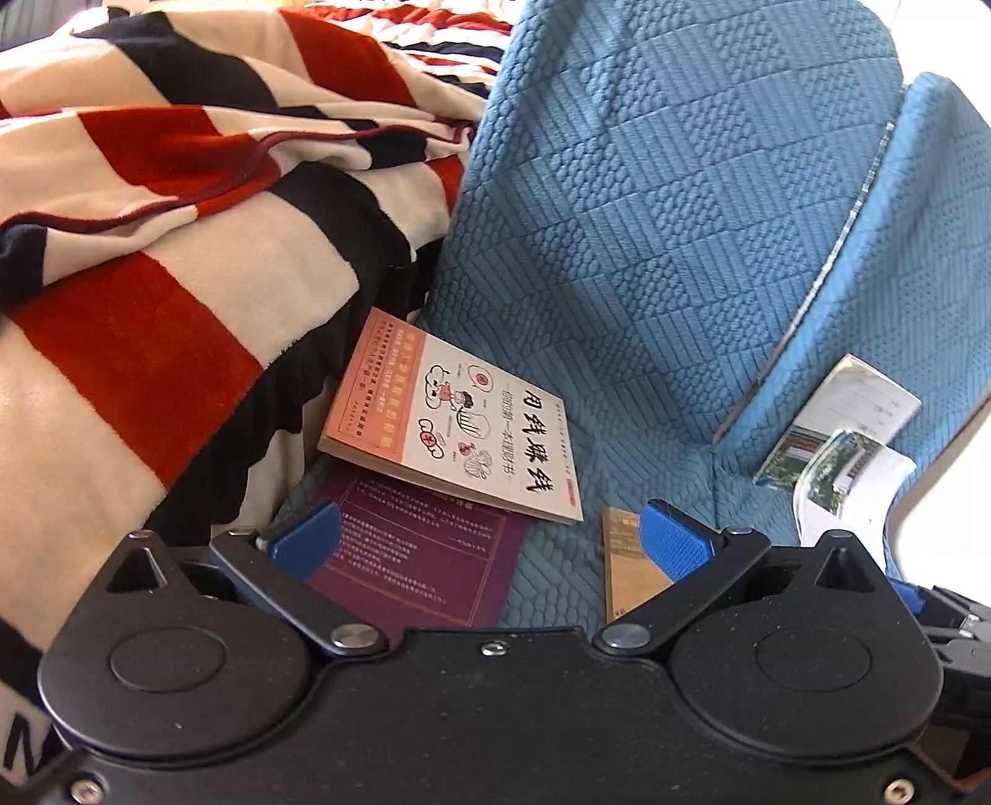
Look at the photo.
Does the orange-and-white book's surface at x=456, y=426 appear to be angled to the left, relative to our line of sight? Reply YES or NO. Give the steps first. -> Normal (right, down, forward): [0.52, -0.59, -0.62]
Result: NO
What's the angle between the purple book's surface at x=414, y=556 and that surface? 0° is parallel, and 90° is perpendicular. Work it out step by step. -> Normal (right, down, forward): [0.30, -0.68, -0.67]
Other normal: [0.52, -0.59, -0.62]
Result: 14°
